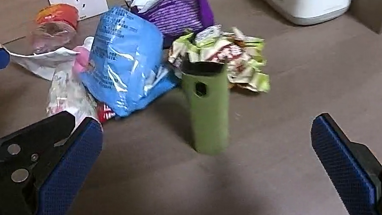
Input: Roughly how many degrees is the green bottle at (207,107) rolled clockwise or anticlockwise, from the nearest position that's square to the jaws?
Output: Anticlockwise by 4°.
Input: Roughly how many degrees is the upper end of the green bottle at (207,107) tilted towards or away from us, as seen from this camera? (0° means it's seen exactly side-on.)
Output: Towards us by 53°.
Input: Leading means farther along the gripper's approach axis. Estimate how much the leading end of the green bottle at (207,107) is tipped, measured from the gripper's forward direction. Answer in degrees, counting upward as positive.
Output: -67
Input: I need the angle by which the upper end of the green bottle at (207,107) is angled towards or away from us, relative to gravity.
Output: Away from us by 1°.
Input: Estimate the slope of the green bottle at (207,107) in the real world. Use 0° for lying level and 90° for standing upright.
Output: 89°.
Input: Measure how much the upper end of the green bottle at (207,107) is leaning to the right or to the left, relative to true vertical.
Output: 0°.
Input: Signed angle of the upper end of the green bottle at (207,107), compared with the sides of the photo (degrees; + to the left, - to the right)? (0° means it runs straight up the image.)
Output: 5
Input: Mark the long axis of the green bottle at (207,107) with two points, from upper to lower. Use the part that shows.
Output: (203,59) and (212,154)
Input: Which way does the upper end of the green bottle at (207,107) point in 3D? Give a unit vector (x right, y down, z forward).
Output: x=-0.10, y=-0.63, z=-0.77
